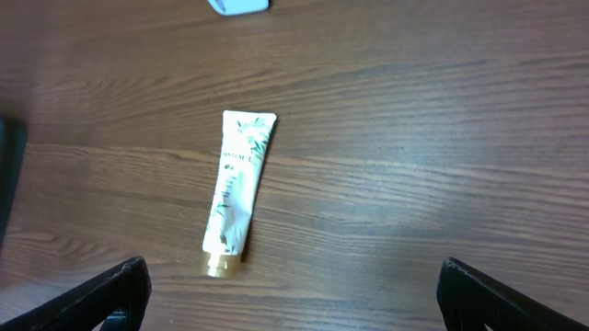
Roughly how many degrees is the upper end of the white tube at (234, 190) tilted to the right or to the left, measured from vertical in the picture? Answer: 11° right.
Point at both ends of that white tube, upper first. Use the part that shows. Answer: (250, 108) and (217, 276)
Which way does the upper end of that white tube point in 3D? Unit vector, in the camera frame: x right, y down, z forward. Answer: (0.15, -0.96, 0.23)
